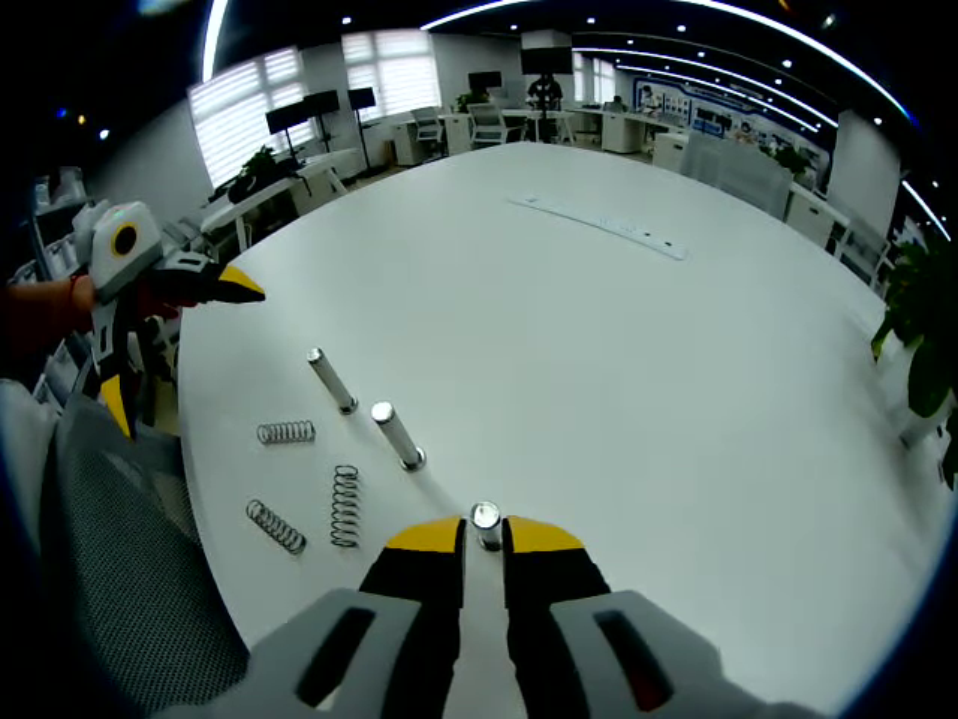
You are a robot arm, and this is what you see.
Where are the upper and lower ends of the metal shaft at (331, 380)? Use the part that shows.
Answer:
(310, 349) and (352, 411)
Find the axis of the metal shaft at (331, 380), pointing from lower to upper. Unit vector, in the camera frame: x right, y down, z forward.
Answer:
(-0.09, -0.66, -0.74)
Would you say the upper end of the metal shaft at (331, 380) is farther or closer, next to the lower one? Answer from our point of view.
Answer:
closer
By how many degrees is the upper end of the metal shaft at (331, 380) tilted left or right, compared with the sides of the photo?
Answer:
34° left
